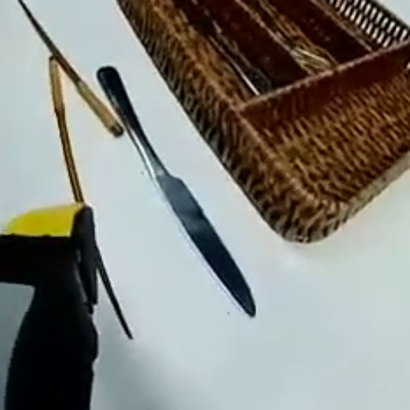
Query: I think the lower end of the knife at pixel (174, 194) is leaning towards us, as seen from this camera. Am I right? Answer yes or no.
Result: yes
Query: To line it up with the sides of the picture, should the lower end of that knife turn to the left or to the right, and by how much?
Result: turn it 33 deg to the left
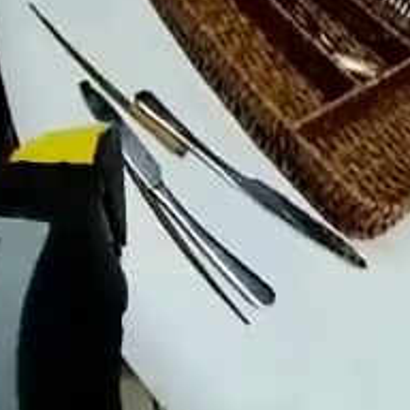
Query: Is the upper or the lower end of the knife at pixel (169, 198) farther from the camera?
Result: the upper end
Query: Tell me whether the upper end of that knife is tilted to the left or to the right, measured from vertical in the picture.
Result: to the left
